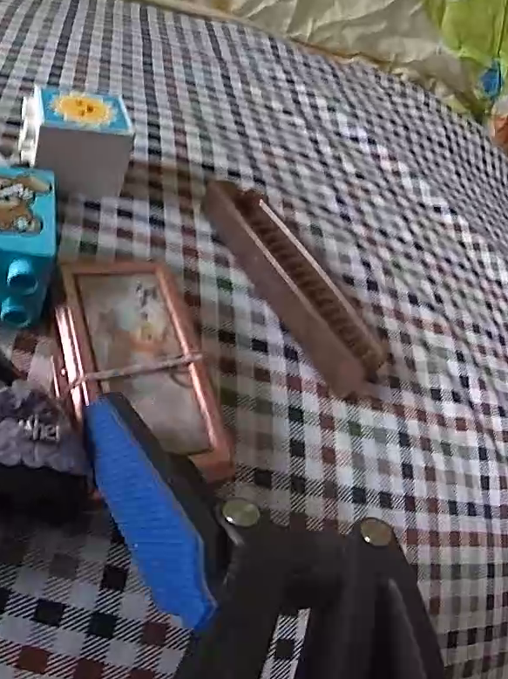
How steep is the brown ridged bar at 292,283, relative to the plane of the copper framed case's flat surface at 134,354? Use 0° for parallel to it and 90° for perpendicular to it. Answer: 0°
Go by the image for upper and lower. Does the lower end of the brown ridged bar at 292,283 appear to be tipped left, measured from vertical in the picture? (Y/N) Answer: N
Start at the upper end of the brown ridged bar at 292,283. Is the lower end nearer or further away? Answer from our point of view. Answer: nearer
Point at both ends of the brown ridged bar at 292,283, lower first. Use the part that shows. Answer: 362,392 and 211,180
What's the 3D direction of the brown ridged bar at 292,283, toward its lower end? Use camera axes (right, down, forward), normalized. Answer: [0.54, 0.78, -0.31]
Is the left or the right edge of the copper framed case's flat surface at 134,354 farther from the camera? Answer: right
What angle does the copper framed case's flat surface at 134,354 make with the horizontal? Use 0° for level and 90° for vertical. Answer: 1°
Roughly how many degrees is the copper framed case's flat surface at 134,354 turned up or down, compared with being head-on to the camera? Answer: 35° up
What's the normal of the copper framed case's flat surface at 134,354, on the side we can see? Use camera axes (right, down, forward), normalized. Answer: [0.44, -0.58, -0.68]
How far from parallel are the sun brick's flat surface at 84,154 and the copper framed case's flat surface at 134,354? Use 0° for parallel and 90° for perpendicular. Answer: 86°
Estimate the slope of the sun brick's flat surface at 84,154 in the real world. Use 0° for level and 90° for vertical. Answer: 87°
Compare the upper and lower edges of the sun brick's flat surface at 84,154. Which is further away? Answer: lower
